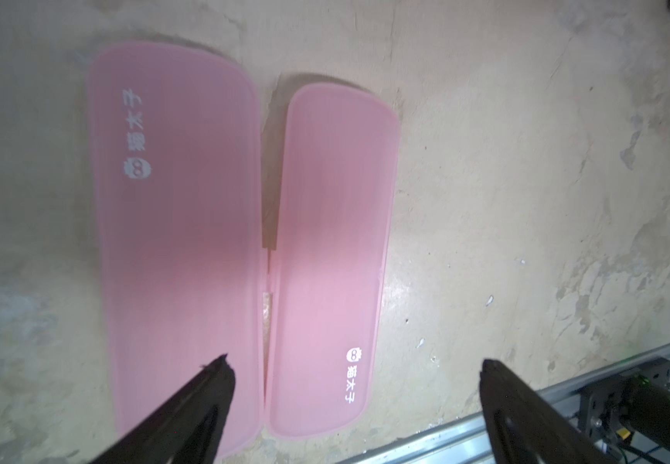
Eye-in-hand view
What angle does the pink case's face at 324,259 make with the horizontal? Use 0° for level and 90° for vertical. 2 degrees.
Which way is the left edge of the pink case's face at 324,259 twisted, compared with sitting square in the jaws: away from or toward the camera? Toward.
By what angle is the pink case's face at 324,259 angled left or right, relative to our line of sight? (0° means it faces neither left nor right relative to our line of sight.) 15 degrees right.
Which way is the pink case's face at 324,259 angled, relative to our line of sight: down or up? Down.
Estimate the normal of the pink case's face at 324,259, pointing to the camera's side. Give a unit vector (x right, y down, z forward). x=0.29, y=0.12, z=-0.95
